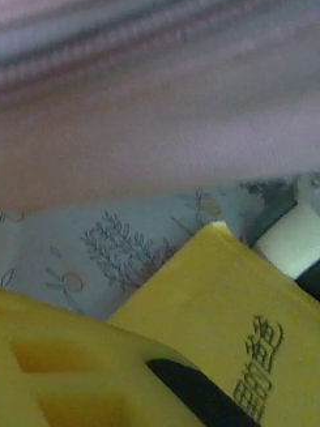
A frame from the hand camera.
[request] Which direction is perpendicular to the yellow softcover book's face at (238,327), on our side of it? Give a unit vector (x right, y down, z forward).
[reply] [0.46, -0.60, -0.65]
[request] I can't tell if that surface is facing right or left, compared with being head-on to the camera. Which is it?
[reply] right
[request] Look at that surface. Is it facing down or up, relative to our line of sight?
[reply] up
